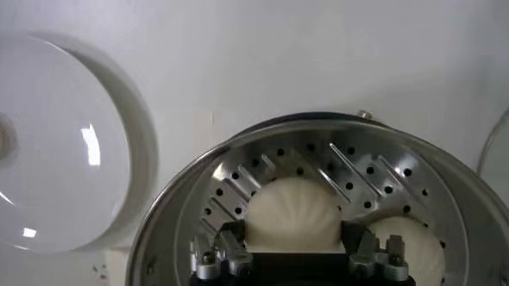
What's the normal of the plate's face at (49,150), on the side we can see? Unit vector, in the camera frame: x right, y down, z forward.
x=-0.19, y=0.14, z=-0.97
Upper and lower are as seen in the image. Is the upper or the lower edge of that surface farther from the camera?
Lower.
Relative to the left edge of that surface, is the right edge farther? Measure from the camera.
No.
